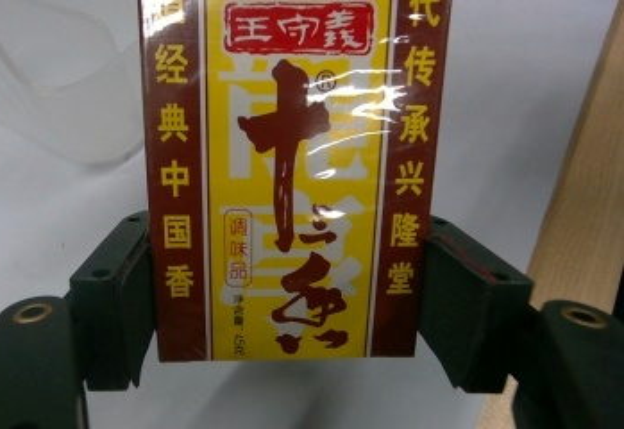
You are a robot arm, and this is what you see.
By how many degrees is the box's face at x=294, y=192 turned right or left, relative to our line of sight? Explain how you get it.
Normal (right, down, forward): [0.17, 0.20, -0.96]
Result: 8° right.
